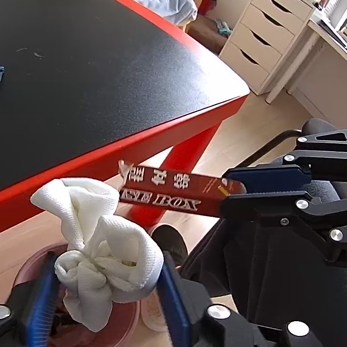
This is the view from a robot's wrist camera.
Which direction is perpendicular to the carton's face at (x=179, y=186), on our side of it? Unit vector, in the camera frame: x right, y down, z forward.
(0.09, -0.43, -0.90)
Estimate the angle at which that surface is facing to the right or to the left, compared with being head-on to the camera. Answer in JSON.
{"direction": "right", "degrees": 7}
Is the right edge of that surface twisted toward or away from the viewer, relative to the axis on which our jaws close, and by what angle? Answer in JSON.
{"direction": "toward", "degrees": 9}
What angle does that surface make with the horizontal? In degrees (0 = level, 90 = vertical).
23 degrees
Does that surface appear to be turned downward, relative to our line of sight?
no
